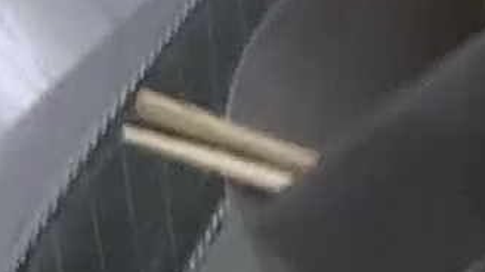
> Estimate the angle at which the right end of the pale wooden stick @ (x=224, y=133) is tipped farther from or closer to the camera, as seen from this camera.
0 degrees
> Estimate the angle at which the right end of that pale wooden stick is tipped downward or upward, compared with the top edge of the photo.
19 degrees downward
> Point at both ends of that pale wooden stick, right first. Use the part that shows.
(x=316, y=164) and (x=133, y=102)
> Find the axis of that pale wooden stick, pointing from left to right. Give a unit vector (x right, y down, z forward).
(0.95, 0.32, 0.02)
